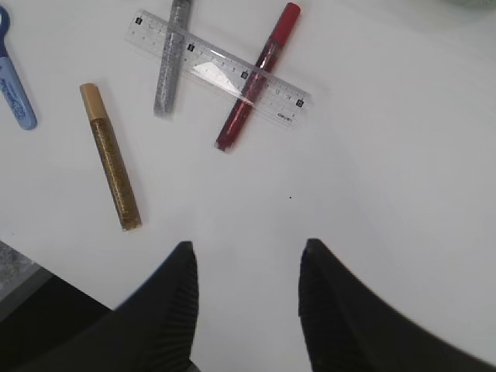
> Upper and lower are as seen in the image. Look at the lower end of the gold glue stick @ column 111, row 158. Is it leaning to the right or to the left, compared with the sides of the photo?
right
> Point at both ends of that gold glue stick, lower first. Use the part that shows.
column 132, row 229 and column 87, row 83
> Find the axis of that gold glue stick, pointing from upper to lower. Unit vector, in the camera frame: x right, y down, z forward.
[0.31, 0.95, -0.03]
